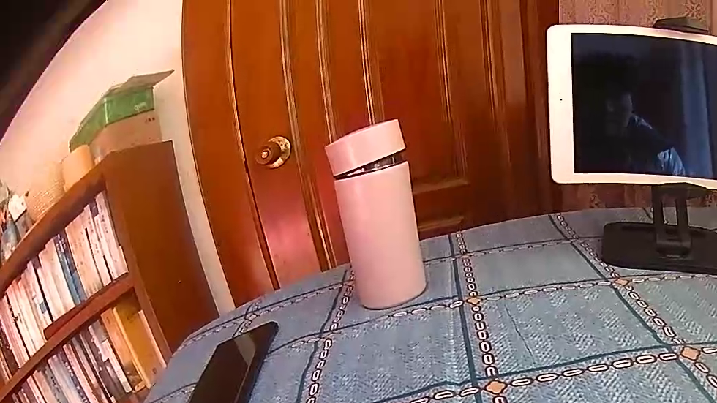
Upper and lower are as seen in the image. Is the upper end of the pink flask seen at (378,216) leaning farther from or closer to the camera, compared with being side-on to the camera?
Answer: Closer.
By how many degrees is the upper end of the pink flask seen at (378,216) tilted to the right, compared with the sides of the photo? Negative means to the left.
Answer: -9
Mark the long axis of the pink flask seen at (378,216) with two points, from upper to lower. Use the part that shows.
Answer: (366,125) and (394,307)
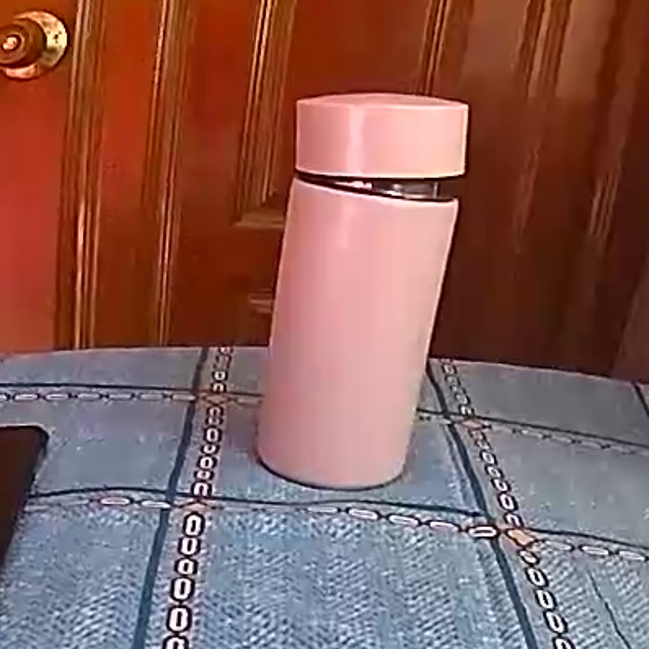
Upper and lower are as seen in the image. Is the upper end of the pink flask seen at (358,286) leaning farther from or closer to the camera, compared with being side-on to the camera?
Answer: Closer.
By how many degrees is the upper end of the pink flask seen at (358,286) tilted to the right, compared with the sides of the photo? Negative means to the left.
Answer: 11
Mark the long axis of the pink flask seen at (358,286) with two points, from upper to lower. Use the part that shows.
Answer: (398,90) and (321,486)
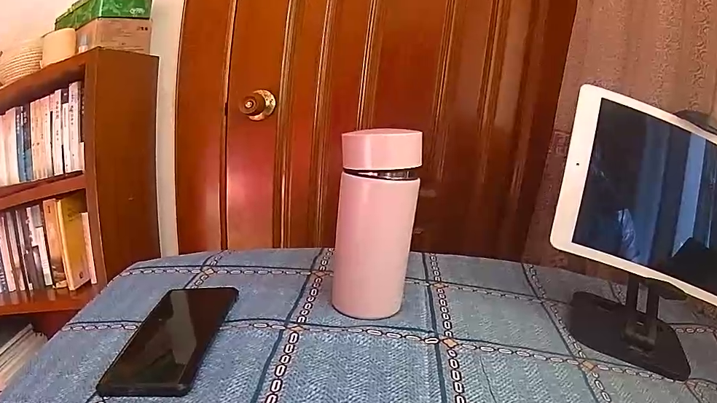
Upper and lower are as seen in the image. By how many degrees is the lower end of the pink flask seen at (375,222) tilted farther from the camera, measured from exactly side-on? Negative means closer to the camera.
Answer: 16
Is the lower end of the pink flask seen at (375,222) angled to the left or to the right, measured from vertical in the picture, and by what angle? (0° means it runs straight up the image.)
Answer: Left by 6 degrees.
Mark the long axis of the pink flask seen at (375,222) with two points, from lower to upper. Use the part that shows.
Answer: (366,319) and (386,127)
